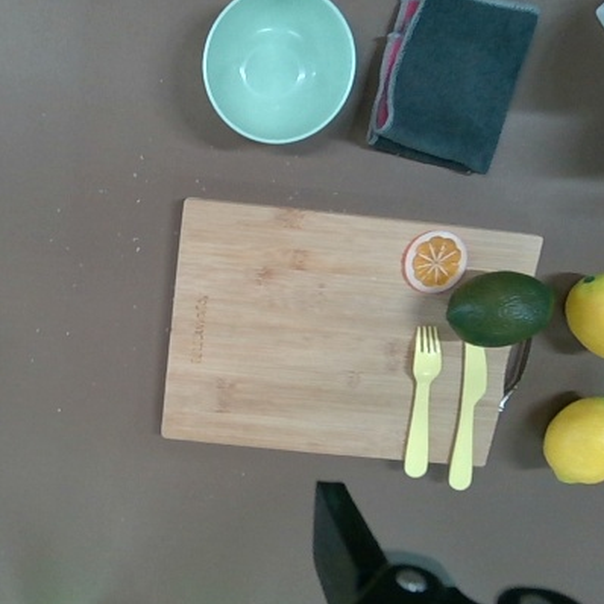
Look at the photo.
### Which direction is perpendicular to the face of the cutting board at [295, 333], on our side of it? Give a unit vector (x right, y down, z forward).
x=0.17, y=0.28, z=-0.94

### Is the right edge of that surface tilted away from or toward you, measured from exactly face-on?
away

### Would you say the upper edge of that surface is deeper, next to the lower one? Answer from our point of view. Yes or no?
no

